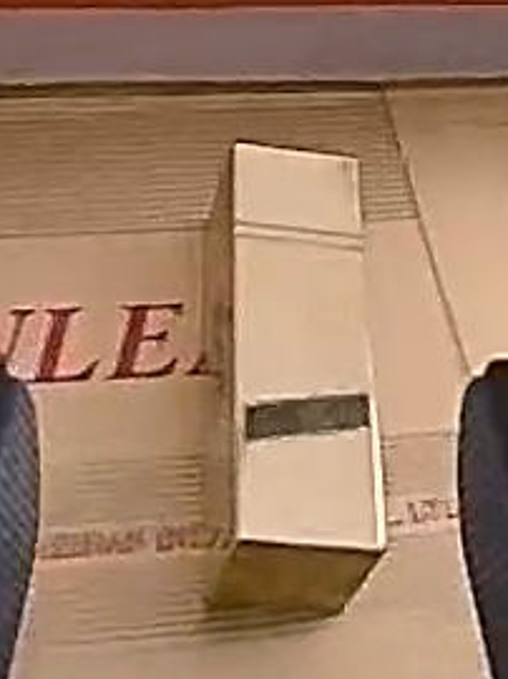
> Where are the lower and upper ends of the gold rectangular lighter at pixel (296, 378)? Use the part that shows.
(306, 612) and (287, 144)
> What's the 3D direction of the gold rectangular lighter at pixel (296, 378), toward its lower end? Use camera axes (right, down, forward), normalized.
[0.02, 0.85, -0.52]
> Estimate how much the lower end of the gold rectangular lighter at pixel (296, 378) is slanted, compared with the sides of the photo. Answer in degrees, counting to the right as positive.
2
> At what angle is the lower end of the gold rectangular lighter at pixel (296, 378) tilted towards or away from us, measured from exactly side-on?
Towards us by 31 degrees
